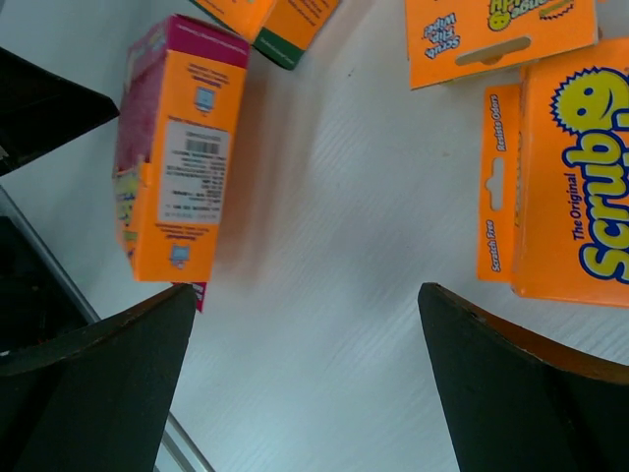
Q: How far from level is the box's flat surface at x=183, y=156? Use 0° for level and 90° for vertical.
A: 53°.
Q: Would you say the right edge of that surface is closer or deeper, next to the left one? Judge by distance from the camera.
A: Deeper.
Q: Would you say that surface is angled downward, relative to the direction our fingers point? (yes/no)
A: No.
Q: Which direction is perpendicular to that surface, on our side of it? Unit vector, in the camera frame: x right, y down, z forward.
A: (0.44, 0.25, -0.86)
